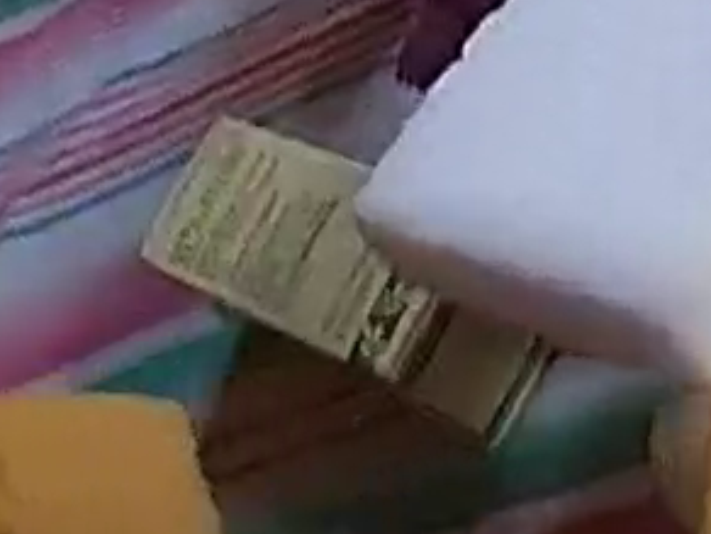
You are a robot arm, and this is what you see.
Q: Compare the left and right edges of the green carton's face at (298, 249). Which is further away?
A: left
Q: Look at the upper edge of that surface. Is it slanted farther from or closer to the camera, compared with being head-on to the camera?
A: farther
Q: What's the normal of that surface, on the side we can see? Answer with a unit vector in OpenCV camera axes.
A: x=-0.60, y=-0.45, z=-0.67
